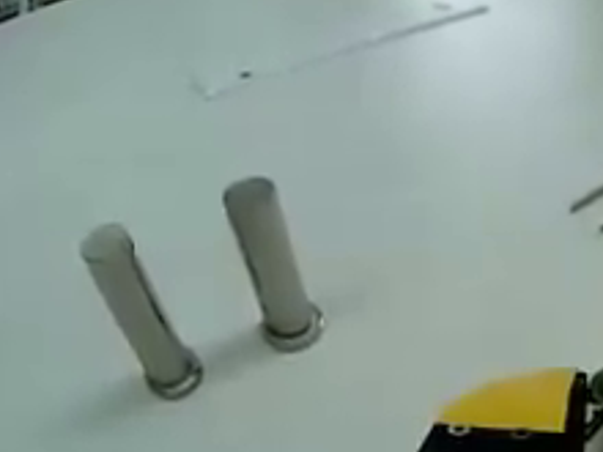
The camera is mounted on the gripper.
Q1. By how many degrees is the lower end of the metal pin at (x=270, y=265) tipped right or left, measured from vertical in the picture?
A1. right by 19°

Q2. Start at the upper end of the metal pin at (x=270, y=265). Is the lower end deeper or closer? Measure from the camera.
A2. deeper

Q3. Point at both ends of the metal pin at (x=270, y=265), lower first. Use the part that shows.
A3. (x=302, y=348) and (x=243, y=180)

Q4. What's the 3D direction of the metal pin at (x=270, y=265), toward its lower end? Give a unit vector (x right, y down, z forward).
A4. (0.22, 0.79, 0.57)

